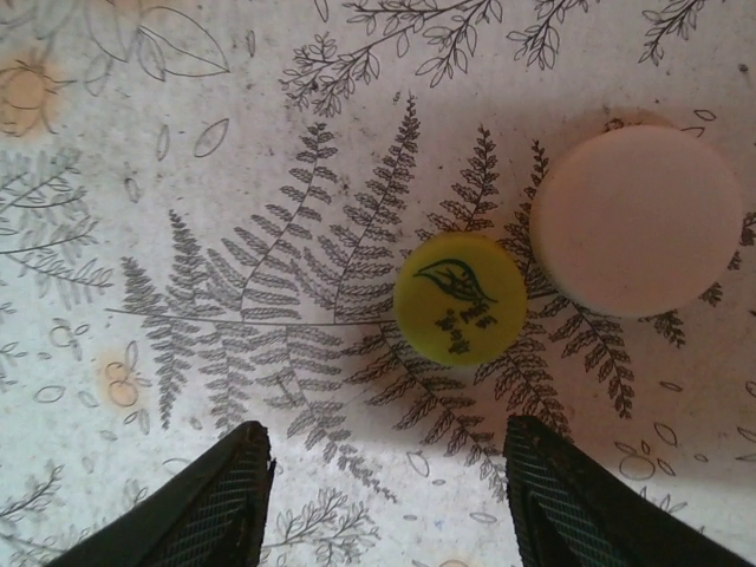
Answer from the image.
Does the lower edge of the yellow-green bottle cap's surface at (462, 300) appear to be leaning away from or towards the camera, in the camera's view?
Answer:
Away from the camera
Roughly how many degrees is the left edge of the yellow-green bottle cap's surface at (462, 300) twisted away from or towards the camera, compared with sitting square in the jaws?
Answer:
Away from the camera by 9°
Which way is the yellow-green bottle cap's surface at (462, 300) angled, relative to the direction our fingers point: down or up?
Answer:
Up
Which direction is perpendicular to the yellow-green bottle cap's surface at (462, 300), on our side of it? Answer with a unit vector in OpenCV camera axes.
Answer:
(-0.17, 0.15, -0.97)
